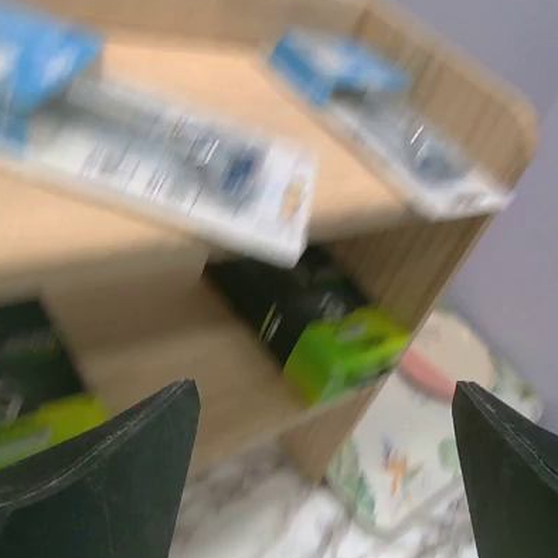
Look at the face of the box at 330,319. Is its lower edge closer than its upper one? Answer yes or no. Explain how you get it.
Normal (right, down, forward): x=0.30, y=-0.74, z=-0.61
Result: yes
